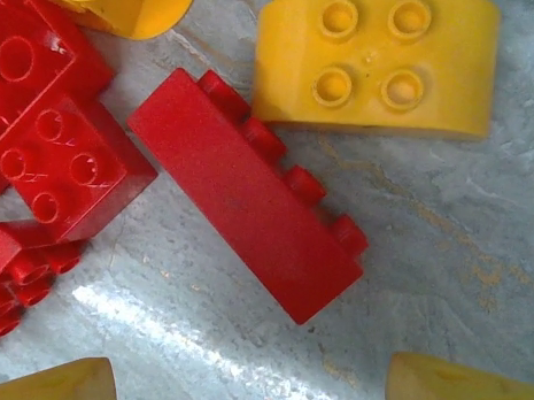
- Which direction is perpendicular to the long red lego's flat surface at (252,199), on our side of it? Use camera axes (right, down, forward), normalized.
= (-0.18, 0.01, -0.98)
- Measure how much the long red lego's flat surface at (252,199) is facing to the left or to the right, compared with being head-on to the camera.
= Left by 12 degrees.
